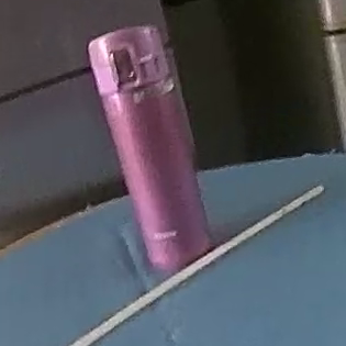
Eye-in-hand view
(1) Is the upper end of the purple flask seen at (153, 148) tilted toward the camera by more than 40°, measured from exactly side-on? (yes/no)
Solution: no
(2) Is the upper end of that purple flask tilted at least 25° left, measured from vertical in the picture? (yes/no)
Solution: no
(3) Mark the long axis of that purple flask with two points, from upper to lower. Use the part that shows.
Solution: (125, 28) and (182, 269)
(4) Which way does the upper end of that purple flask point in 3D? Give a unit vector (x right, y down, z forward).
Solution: x=-0.22, y=-0.92, z=-0.32
